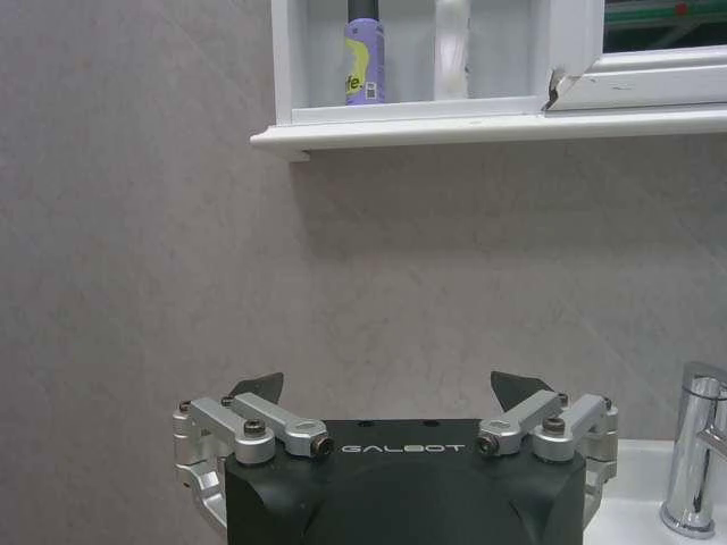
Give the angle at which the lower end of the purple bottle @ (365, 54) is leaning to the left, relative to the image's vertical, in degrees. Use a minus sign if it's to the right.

-2

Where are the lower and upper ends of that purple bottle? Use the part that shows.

(367, 104) and (363, 0)

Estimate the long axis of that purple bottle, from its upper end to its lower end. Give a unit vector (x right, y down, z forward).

[0.04, 1.00, 0.04]

